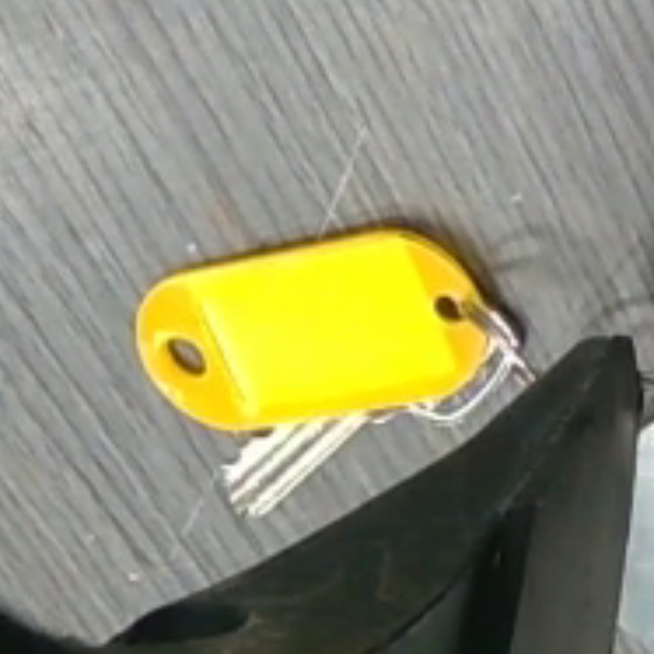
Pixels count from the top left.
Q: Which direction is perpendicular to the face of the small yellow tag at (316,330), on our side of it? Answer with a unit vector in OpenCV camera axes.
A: (-0.45, 0.47, -0.76)
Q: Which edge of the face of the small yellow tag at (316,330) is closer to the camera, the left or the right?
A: the right edge
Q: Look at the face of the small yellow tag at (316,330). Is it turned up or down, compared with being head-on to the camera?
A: down
